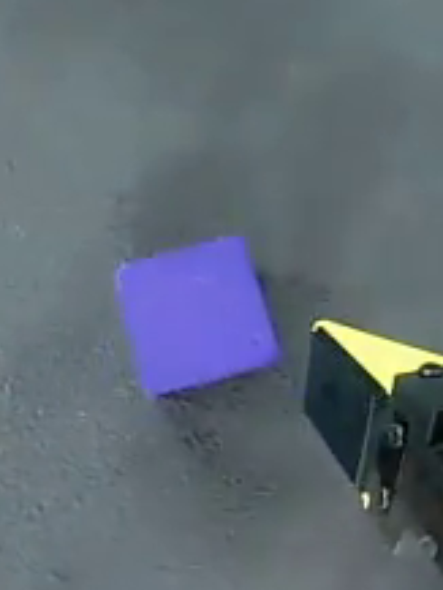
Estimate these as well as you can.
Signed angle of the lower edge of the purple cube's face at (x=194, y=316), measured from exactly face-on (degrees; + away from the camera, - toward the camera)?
-6
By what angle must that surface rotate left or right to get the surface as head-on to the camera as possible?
turn it left by 1 degree
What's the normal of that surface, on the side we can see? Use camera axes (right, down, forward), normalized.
(0.06, -0.15, -0.99)
